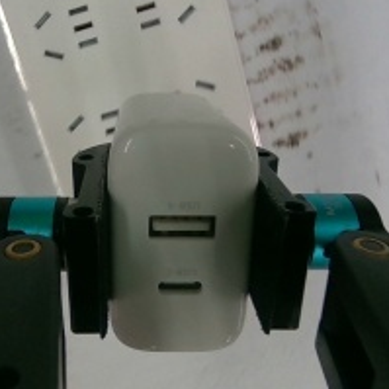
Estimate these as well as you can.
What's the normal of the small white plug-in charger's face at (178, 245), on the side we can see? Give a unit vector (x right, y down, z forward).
x=0.14, y=0.35, z=-0.92
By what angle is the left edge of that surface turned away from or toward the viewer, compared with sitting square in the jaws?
1° away
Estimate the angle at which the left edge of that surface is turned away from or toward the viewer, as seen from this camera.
7° toward
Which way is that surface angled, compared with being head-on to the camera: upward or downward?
down
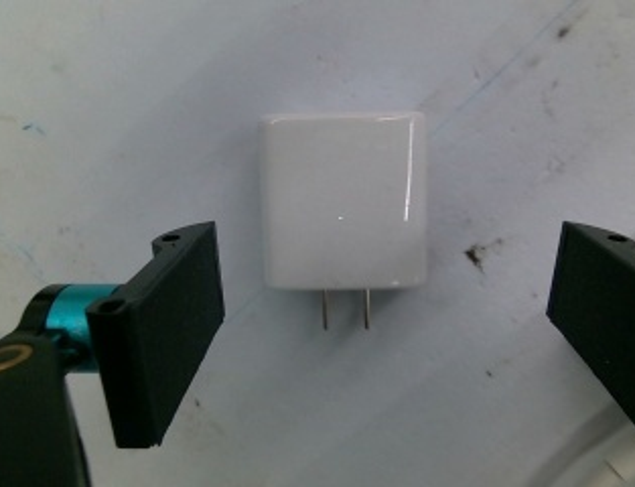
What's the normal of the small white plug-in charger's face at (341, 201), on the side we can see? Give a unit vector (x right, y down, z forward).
x=-0.08, y=0.11, z=-0.99
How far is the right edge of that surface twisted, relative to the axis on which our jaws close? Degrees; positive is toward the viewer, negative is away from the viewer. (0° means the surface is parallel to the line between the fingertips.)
1
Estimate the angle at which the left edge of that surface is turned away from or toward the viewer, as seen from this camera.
2° away
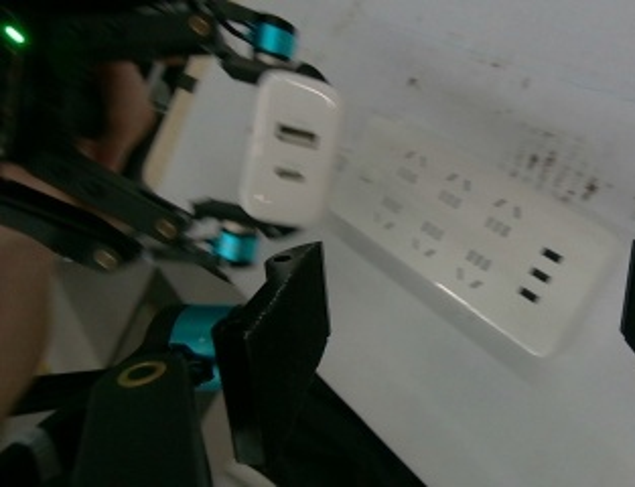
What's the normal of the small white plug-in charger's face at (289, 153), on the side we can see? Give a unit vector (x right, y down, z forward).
x=0.21, y=0.19, z=-0.96
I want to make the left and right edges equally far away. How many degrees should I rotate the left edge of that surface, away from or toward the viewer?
turn it 9° away from the viewer
